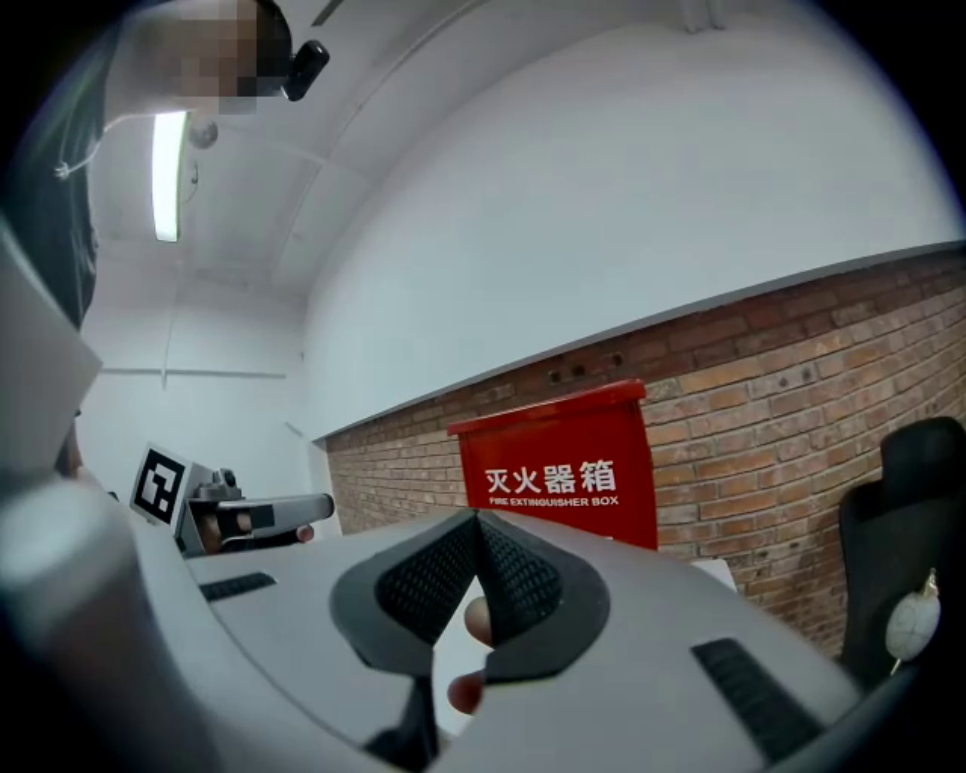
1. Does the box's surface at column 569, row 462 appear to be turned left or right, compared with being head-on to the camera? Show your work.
Normal (right, down, forward): [-0.59, -0.02, -0.81]
Result: left
